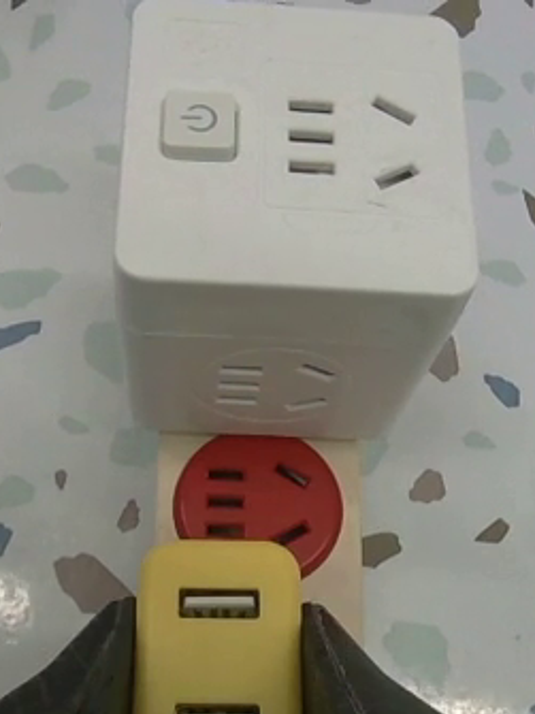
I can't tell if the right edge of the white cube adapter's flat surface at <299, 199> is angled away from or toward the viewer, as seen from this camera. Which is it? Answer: Away
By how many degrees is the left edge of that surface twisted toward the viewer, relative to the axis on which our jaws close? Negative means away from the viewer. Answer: 4
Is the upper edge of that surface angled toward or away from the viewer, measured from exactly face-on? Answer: Away
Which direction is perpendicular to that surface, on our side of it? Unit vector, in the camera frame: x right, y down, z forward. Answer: (0.11, -0.46, -0.88)
